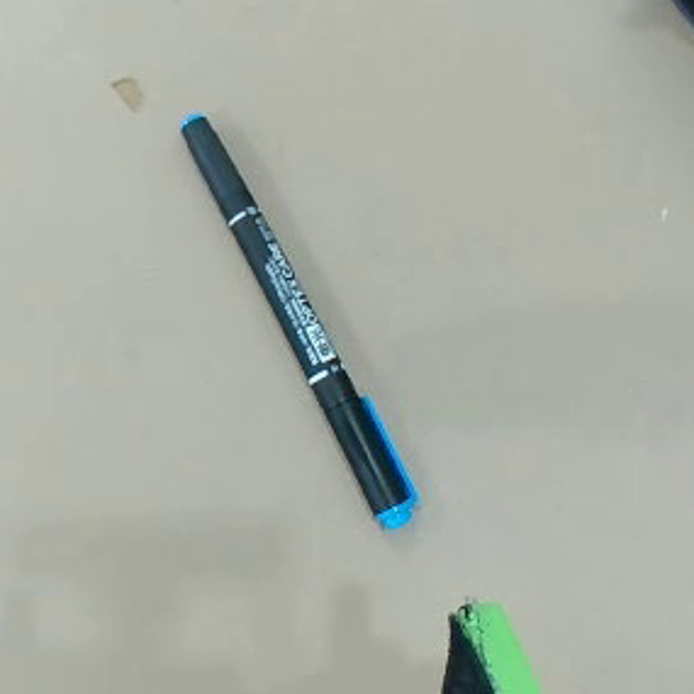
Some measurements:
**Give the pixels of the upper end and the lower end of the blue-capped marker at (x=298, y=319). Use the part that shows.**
(x=186, y=118) and (x=405, y=523)

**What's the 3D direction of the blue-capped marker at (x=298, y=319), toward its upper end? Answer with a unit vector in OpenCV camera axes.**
(-0.47, -0.87, 0.12)

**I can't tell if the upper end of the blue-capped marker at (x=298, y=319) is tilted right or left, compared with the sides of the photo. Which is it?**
Left

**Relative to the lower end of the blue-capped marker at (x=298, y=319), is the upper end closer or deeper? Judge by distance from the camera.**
Deeper

